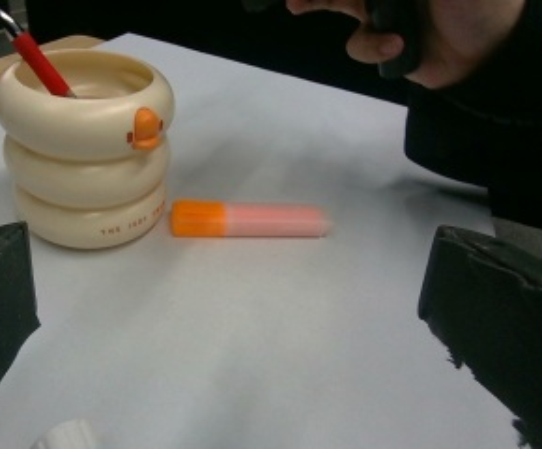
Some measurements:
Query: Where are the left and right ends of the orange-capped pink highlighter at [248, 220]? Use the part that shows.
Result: [170, 217] and [330, 224]
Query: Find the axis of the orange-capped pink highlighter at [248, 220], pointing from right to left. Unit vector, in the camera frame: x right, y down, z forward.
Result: x=-0.93, y=-0.04, z=-0.36
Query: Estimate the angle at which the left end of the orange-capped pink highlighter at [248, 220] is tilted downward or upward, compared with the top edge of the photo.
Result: up by 3 deg
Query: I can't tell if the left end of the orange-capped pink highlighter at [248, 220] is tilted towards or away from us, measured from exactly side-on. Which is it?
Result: towards
